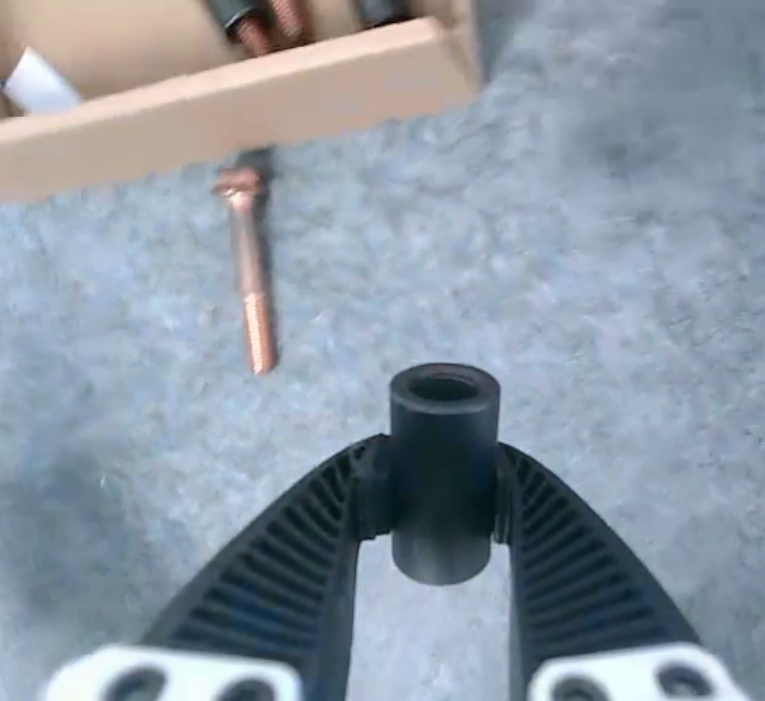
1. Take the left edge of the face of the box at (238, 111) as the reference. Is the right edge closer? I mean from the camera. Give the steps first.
Normal (right, down, forward): [0.18, 0.98, 0.08]
Result: nope
